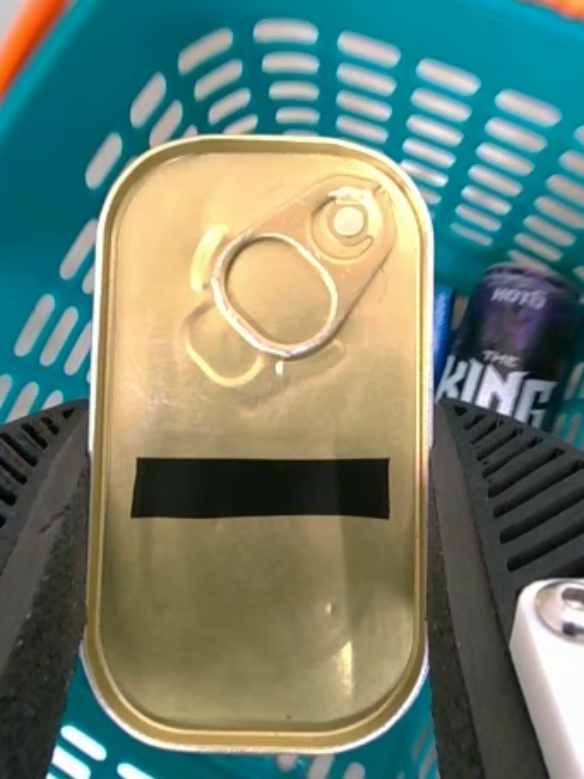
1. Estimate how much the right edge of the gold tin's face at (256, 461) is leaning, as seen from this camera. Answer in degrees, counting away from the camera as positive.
-5
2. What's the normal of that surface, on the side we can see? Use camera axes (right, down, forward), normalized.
[-0.04, -0.05, -1.00]
